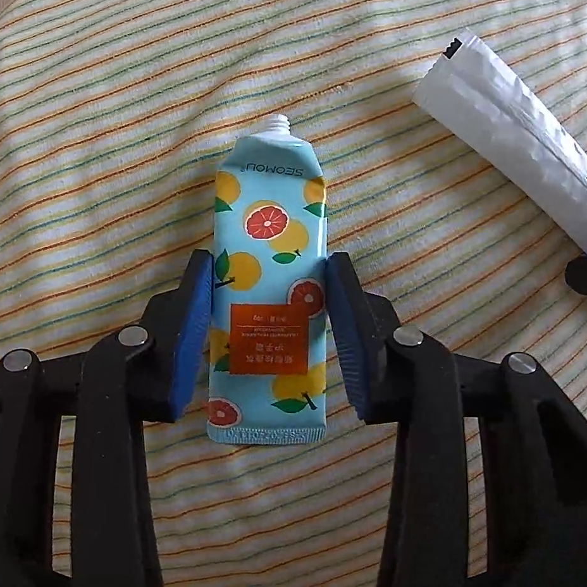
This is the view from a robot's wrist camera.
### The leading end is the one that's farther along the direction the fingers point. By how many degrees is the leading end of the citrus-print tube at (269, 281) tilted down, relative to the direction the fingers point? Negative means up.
-56

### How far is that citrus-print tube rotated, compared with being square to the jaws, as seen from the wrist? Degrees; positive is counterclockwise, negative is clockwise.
-2

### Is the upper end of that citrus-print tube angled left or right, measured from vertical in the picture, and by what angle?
right by 2 degrees

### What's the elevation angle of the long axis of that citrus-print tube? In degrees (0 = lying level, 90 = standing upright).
2 degrees

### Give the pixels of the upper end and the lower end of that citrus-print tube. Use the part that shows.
(275, 114) and (262, 447)

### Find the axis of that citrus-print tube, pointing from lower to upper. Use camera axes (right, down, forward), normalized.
(0.03, -1.00, -0.01)

